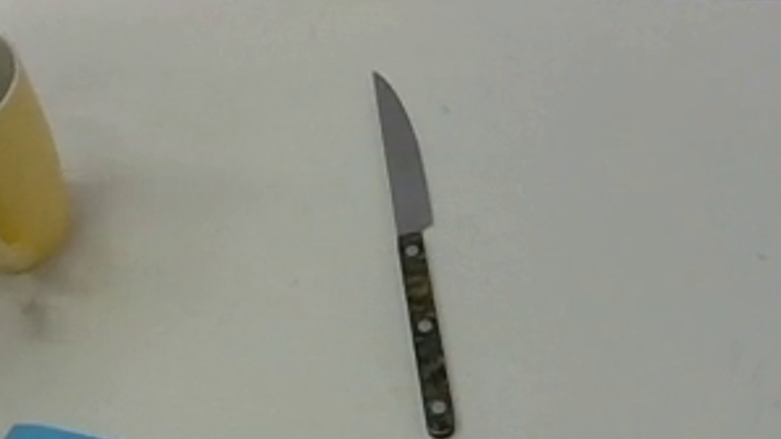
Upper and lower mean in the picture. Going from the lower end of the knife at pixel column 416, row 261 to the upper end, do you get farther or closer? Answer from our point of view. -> Farther
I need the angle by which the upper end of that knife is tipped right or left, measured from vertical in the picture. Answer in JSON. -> {"direction": "left", "degrees": 8}
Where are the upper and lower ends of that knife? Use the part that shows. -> column 389, row 70 and column 440, row 438
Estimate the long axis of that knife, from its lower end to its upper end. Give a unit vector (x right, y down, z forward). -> [-0.11, -0.69, 0.71]
